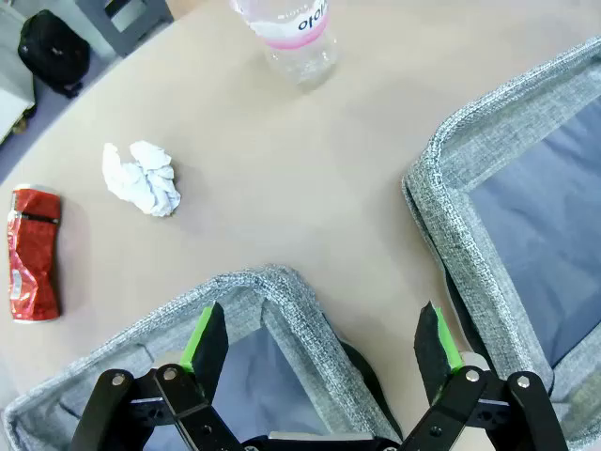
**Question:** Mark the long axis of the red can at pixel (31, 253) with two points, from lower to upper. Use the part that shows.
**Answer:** (31, 321) and (37, 185)

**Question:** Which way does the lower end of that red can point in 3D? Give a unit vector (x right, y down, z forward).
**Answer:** (0.04, 0.98, -0.18)

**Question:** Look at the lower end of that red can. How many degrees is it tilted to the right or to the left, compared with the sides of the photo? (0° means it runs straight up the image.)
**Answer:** 3° left.

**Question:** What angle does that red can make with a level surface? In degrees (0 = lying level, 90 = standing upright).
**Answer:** 2°.

